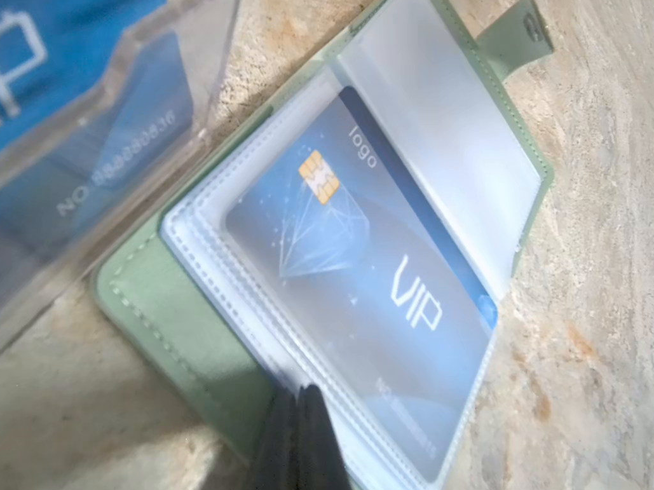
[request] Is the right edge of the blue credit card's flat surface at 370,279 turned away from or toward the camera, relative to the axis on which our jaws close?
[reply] away
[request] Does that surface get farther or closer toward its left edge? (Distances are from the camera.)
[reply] closer
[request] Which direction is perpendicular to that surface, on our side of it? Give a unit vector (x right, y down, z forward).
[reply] (0.61, -0.06, -0.79)
